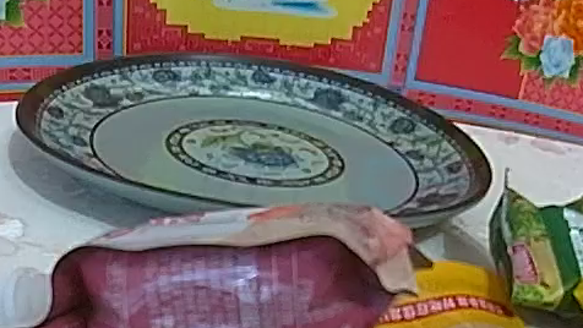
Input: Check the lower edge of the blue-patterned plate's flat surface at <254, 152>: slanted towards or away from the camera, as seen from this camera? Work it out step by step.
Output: Normal (right, down, forward): [0.15, -0.91, -0.38]
Result: towards
